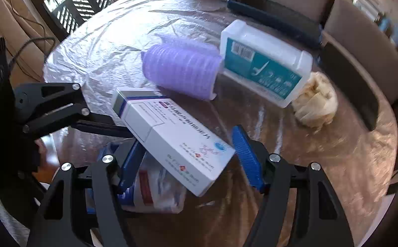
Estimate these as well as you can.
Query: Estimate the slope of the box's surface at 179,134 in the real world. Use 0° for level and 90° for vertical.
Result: 49°
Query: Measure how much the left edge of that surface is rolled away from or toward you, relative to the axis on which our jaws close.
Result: toward by 25°
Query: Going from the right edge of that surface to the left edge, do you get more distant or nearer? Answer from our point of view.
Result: nearer
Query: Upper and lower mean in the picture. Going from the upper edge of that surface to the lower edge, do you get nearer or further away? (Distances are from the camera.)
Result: nearer
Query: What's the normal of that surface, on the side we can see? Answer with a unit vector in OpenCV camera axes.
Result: x=0.44, y=-0.75, z=-0.49
